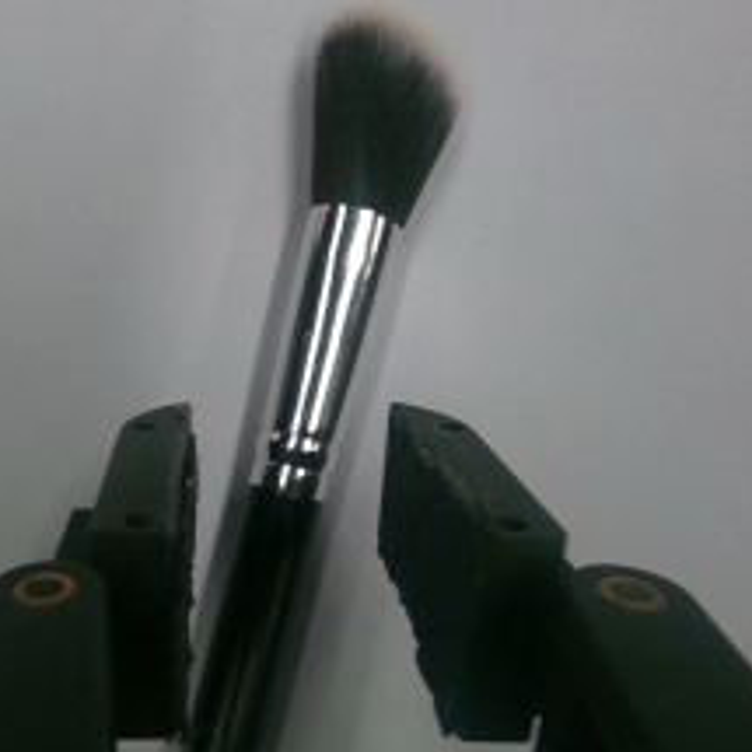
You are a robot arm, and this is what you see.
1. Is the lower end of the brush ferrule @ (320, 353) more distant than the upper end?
no
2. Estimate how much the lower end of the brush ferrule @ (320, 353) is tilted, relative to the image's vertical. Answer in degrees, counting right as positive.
-13
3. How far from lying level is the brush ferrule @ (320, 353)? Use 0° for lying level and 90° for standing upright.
1 degree
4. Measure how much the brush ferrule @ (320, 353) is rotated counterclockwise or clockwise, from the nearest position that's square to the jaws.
15 degrees clockwise
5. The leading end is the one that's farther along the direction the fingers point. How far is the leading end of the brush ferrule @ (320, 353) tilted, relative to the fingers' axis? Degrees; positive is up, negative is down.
67
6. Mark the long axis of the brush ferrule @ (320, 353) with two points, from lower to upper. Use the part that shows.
(287, 495) and (355, 205)
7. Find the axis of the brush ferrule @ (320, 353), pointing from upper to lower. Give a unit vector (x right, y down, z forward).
(-0.21, 0.96, -0.20)
